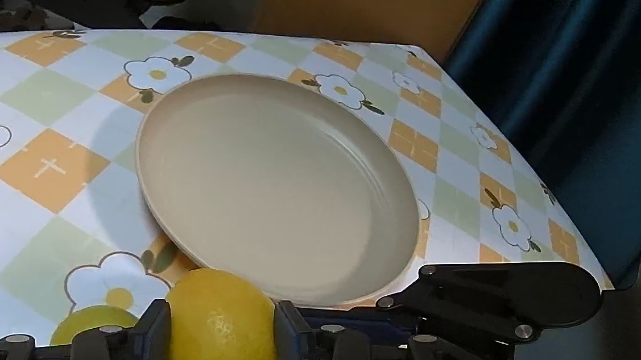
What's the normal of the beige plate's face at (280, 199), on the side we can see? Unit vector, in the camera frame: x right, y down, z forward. x=0.44, y=-0.62, z=-0.65
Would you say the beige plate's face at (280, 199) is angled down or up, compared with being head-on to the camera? up
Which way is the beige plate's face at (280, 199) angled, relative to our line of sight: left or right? right
